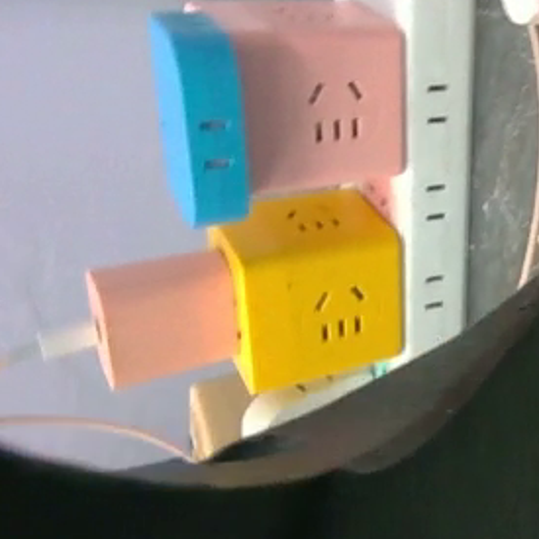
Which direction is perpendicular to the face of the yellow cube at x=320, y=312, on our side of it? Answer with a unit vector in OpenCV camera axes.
(0.27, 0.39, -0.88)
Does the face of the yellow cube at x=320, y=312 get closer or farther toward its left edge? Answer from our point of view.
Closer.
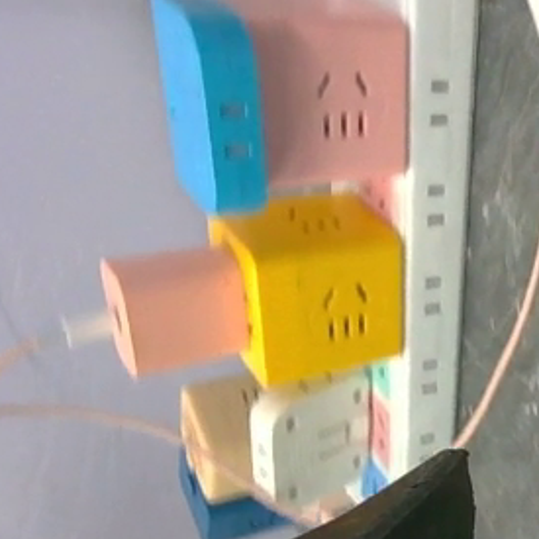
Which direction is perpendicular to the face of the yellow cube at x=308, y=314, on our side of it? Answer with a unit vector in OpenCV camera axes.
(0.31, 0.39, -0.87)
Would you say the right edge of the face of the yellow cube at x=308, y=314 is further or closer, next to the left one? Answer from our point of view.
Further.
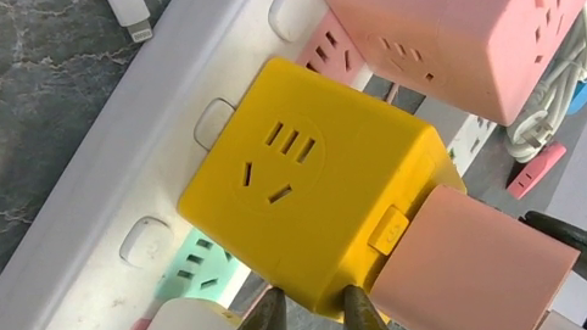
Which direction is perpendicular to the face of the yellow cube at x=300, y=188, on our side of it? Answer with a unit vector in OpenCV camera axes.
(-0.44, -0.33, -0.84)
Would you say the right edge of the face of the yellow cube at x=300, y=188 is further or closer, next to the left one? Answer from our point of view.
Closer.
